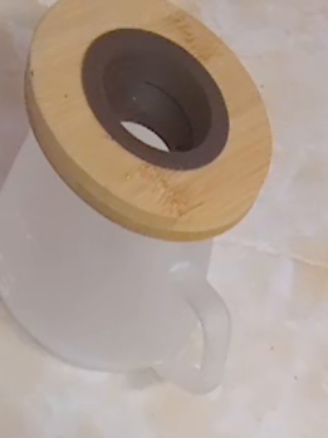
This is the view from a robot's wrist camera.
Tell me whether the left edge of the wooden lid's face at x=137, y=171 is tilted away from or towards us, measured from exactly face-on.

towards

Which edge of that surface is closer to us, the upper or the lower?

lower

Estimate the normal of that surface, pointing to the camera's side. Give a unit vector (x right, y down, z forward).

x=0.33, y=-0.64, z=-0.70

